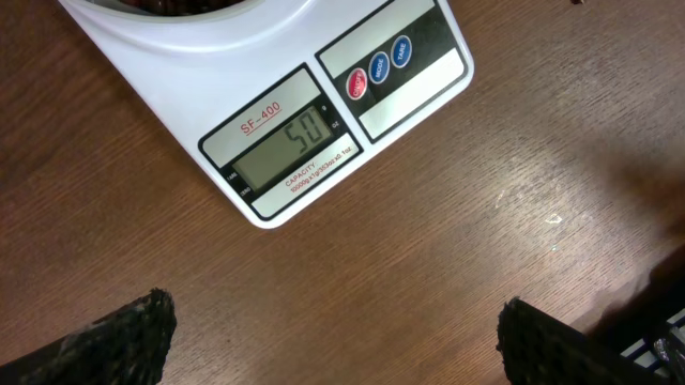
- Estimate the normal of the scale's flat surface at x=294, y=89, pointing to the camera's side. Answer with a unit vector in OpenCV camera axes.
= [0.22, 0.29, -0.93]
